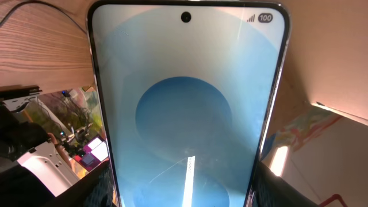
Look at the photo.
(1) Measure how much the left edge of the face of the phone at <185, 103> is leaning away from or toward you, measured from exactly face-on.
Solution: away from me by 4 degrees
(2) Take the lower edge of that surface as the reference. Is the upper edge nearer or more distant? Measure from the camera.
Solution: nearer
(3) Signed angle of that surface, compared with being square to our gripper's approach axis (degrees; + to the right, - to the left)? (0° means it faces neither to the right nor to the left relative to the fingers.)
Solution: -3
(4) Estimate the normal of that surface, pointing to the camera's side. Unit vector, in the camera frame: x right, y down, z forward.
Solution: x=-0.06, y=0.39, z=-0.92
